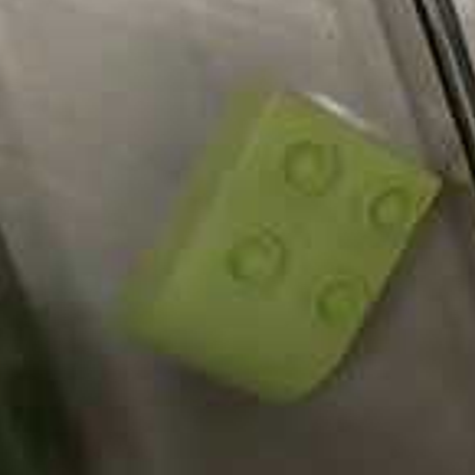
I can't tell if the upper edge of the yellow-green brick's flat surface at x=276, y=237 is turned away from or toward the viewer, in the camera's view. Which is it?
toward the viewer

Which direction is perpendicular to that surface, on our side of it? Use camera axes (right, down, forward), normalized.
(0.03, 0.18, -0.98)

